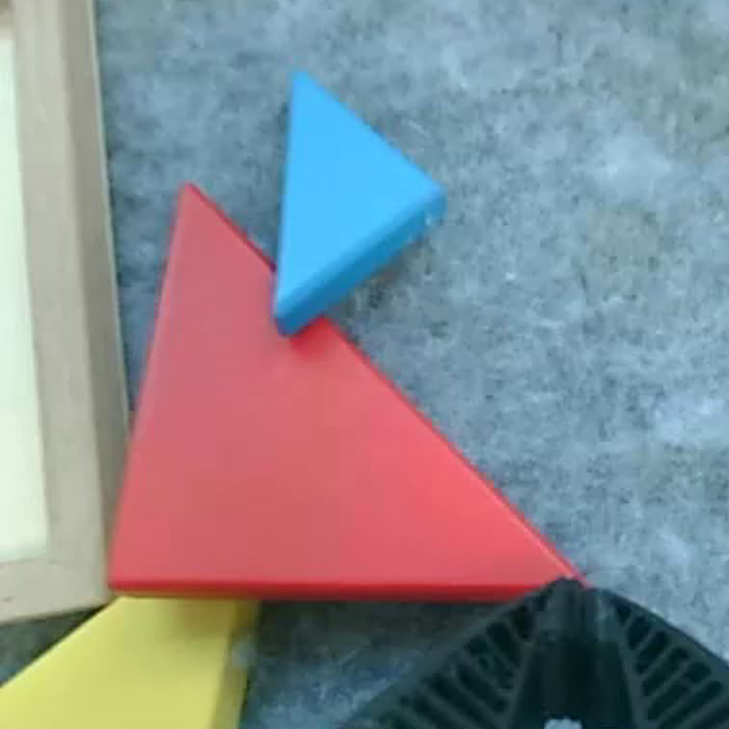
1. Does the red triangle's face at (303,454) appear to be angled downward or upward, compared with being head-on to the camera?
upward
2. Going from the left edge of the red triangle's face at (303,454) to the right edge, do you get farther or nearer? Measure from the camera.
nearer
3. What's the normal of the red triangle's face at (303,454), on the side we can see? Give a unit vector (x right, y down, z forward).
(-0.23, -0.37, -0.90)
